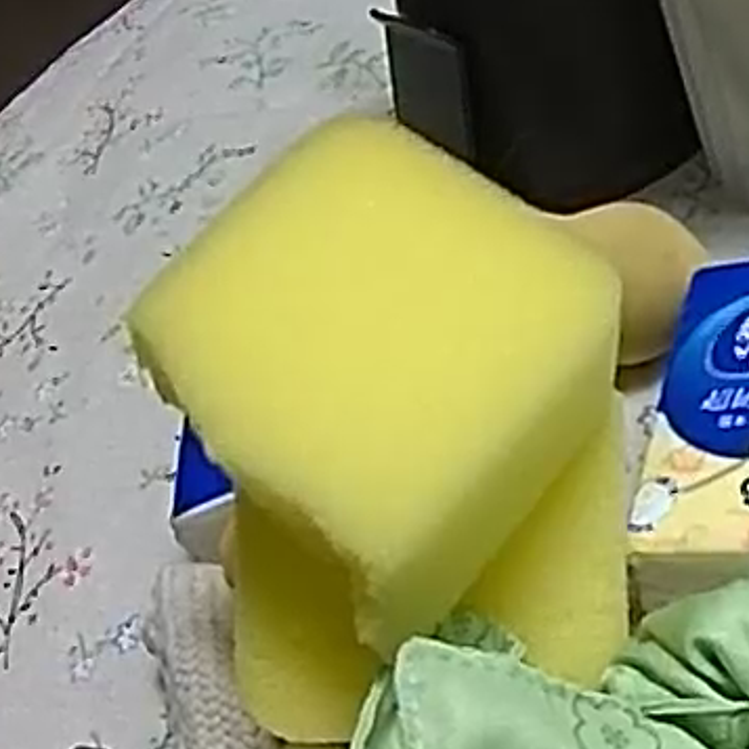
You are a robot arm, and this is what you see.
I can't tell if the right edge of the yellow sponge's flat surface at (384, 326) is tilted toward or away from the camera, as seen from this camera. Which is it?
toward

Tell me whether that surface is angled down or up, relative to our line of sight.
up

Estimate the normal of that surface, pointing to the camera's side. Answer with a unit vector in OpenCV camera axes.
[-0.24, -0.48, -0.84]

